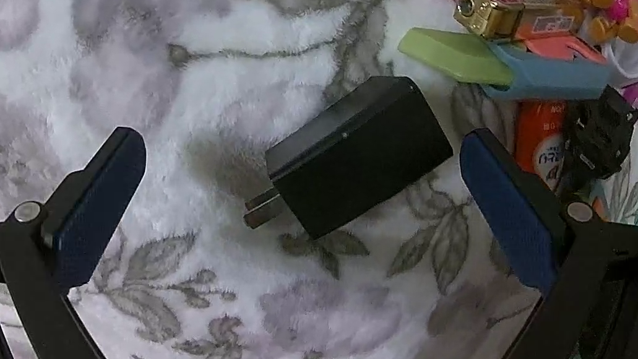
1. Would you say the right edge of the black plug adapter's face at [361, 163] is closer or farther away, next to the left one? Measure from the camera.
farther away
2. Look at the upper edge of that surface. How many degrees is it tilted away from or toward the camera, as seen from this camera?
16 degrees toward the camera
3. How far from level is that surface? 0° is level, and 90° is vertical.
5 degrees
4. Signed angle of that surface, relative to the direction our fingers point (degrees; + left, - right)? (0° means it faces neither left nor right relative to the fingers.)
-4
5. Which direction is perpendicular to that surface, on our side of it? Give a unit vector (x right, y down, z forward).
x=0.14, y=0.31, z=-0.94
